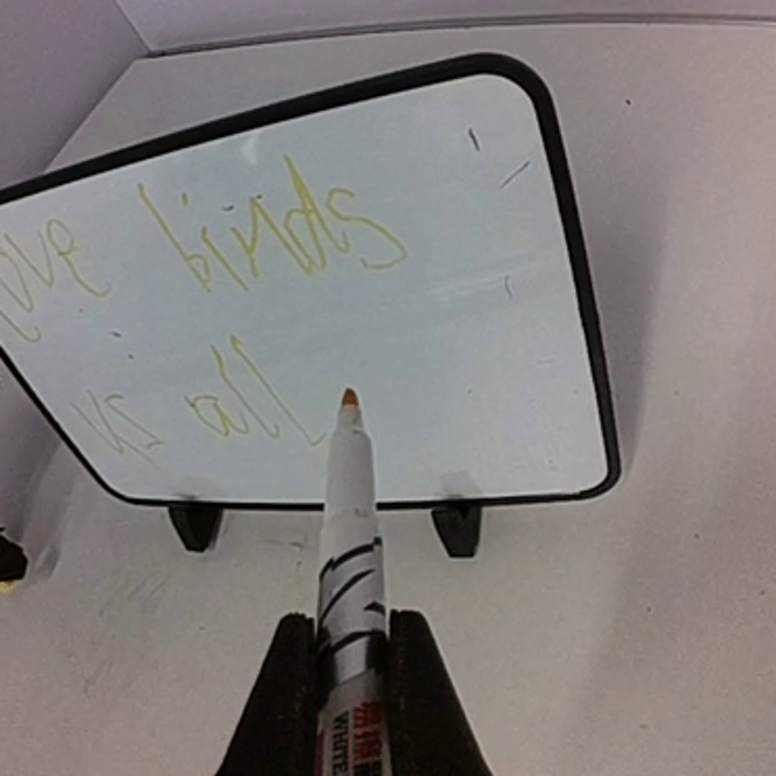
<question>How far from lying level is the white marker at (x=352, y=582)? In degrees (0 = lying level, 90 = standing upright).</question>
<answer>22 degrees</answer>
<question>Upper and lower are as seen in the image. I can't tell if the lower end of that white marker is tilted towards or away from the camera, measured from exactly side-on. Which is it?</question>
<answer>Towards the camera</answer>
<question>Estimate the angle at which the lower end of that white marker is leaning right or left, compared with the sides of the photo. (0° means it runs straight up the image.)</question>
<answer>0 degrees</answer>
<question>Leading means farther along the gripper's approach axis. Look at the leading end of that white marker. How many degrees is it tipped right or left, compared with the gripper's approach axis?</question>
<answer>0 degrees</answer>
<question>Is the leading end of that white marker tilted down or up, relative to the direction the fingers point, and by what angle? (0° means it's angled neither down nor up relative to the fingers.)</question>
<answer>Down by 1 degree</answer>
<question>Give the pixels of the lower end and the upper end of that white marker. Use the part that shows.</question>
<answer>(x=352, y=775) and (x=353, y=389)</answer>
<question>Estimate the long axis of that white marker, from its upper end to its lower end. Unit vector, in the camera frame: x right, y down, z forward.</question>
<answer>x=0.04, y=0.56, z=-0.83</answer>
